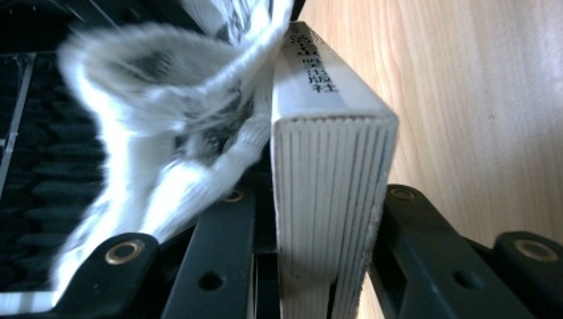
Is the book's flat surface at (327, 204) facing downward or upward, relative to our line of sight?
Down

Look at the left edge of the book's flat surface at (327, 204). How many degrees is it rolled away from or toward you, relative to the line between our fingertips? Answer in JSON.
{"direction": "away", "degrees": 1}

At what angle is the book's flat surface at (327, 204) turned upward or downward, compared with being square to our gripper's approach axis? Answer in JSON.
{"direction": "down", "degrees": 11}

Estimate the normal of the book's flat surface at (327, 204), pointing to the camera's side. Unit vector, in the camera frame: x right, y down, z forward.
(-0.01, 0.48, -0.88)

